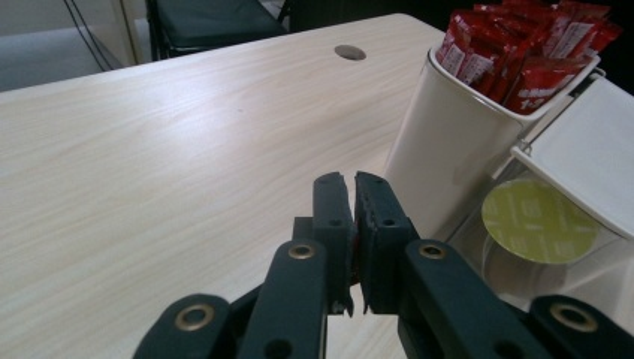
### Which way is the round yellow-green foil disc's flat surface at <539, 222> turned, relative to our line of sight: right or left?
left

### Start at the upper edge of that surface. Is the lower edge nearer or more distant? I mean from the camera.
more distant

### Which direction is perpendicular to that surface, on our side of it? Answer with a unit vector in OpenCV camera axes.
x=-0.65, y=0.47, z=-0.60

